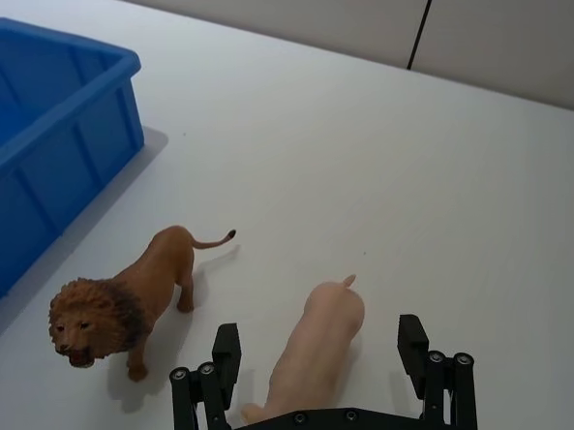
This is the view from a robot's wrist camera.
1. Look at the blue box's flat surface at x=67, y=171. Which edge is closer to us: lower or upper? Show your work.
Normal (right, down, forward): [0.95, 0.30, -0.09]
Result: Upper.
